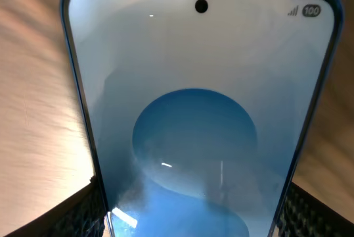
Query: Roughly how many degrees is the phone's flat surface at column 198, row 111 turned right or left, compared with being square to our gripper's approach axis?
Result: 0°
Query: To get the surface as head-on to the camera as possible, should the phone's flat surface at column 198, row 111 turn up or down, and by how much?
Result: turn it up by 23°
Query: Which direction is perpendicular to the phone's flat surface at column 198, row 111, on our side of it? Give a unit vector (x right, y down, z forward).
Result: (-0.07, 0.42, -0.90)
